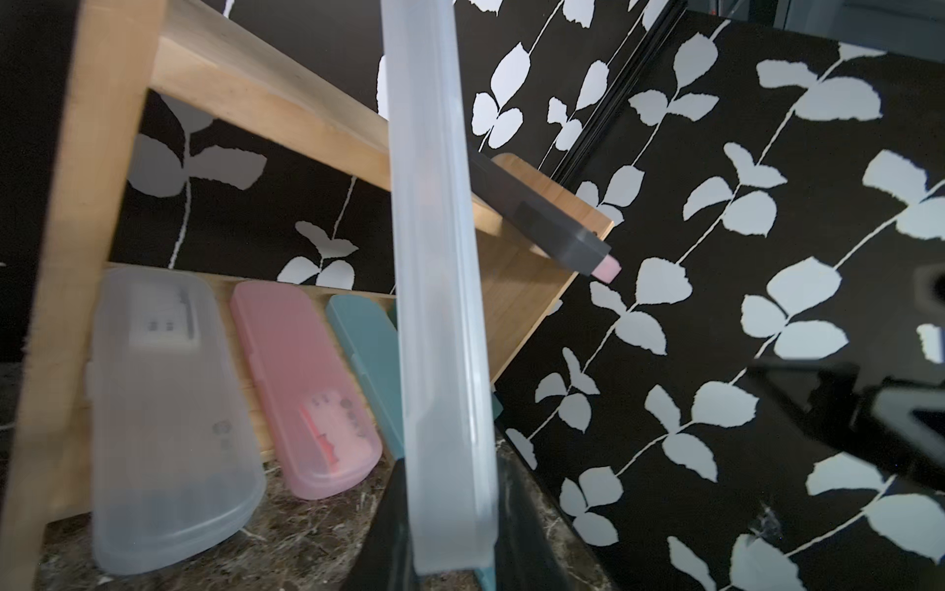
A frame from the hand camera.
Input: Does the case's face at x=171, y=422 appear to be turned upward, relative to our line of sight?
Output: Yep.
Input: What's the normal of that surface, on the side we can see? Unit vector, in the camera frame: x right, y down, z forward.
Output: x=0.51, y=-0.77, z=-0.39
